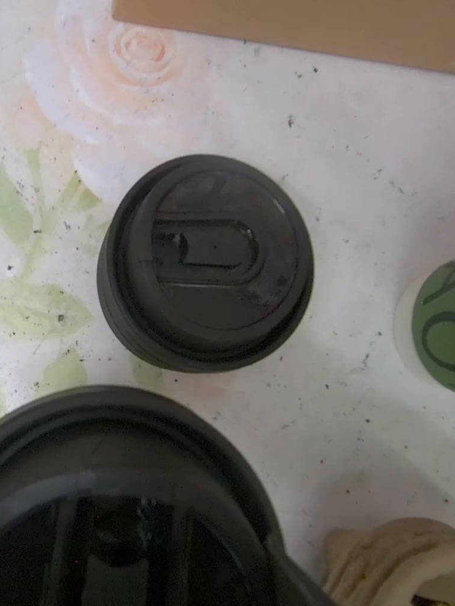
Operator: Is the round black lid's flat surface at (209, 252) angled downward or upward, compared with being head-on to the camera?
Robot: up
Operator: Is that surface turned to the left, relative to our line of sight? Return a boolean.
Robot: false
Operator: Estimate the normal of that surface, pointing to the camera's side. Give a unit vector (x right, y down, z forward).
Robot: [0.36, -0.22, -0.91]
